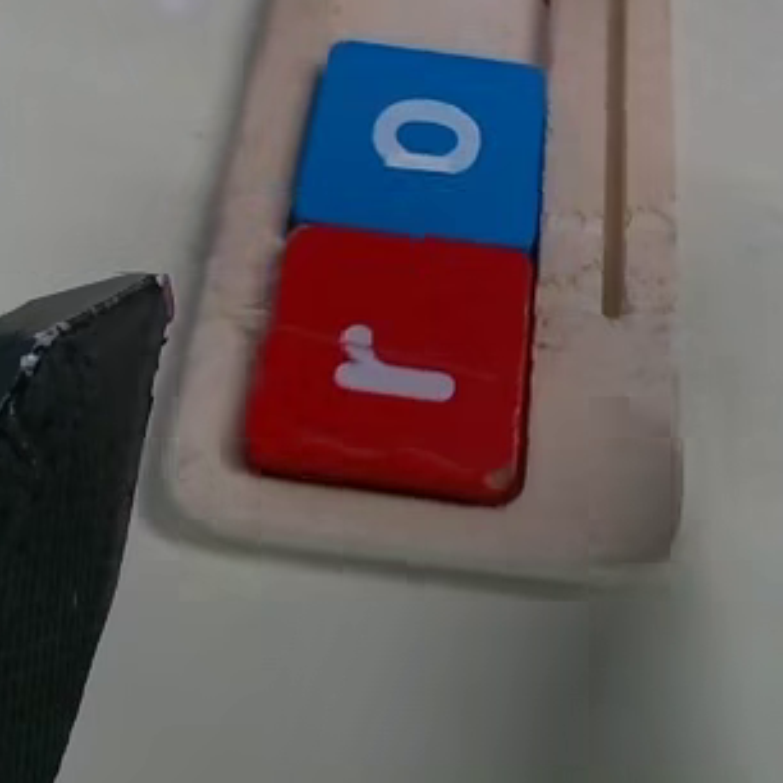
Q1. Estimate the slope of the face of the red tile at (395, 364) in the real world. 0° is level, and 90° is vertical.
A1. 1°

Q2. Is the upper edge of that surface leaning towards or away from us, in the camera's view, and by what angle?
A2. 23° away

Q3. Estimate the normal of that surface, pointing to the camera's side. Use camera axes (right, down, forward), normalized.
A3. (0.04, -0.36, -0.93)

